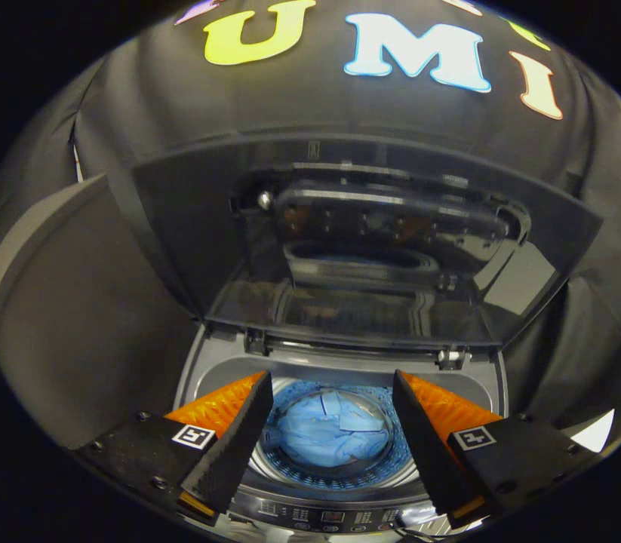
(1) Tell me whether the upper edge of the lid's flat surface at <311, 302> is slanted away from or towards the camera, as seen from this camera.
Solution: Towards.
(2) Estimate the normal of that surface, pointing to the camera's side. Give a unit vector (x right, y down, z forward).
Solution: [-0.19, 0.66, -0.72]
